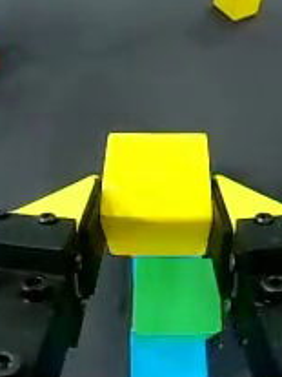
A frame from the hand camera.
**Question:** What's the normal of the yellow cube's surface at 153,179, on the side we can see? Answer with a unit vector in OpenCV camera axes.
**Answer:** x=-0.06, y=-0.52, z=-0.85

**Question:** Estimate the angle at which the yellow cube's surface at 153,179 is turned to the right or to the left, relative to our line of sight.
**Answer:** 2° to the left

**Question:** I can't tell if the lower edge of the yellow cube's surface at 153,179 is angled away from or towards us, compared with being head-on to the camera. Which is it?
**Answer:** towards us

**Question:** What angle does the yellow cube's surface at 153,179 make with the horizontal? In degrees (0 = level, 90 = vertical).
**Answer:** 5°

